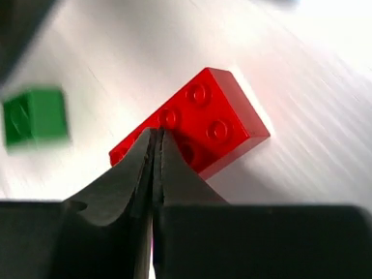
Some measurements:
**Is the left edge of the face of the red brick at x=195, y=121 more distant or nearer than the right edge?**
More distant.

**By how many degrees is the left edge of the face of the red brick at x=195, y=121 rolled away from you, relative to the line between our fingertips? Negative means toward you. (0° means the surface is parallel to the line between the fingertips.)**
36

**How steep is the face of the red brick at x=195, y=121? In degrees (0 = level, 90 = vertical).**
1°.

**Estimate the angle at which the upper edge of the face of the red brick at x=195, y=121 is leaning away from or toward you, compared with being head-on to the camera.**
0°.

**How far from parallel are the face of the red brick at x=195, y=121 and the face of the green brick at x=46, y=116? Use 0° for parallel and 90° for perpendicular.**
87°.

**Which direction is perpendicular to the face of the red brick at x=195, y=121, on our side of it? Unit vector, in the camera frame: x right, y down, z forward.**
[-0.56, 0.03, -0.83]

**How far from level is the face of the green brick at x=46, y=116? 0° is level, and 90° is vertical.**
88°.

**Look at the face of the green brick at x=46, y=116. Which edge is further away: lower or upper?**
Upper.

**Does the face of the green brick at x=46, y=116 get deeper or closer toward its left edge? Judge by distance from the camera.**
Closer.

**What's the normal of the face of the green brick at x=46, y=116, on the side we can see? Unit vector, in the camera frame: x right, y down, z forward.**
[0.79, -0.14, -0.60]

